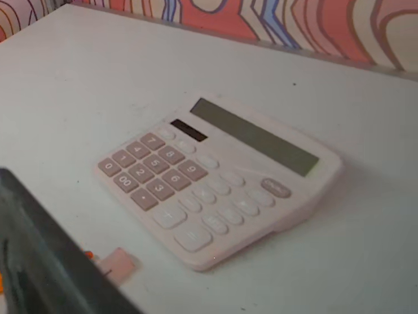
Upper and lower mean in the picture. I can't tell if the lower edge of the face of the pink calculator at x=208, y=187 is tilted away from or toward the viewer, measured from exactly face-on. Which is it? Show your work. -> Normal (right, down, forward): x=-0.12, y=-0.68, z=-0.72
Result: toward
